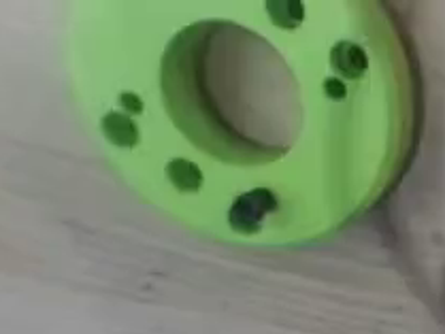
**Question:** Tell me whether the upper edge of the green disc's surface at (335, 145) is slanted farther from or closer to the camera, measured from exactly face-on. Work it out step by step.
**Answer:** Normal (right, down, forward): x=-0.45, y=0.24, z=-0.86
Result: closer

